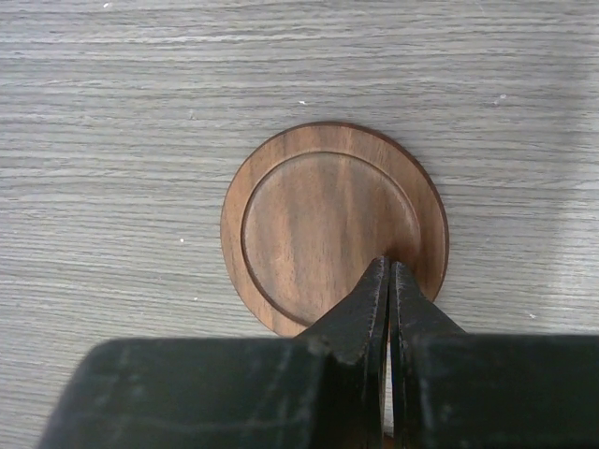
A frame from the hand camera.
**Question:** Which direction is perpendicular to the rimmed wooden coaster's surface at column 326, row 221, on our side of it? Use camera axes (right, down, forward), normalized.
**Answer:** (-0.37, 0.18, -0.91)

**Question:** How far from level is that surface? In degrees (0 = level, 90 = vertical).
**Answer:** 1 degree.

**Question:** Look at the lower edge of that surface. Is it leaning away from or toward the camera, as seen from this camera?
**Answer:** Away.

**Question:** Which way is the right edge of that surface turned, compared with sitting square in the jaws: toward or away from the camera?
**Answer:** Toward.

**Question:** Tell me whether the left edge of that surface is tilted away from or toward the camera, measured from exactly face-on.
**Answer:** Away.

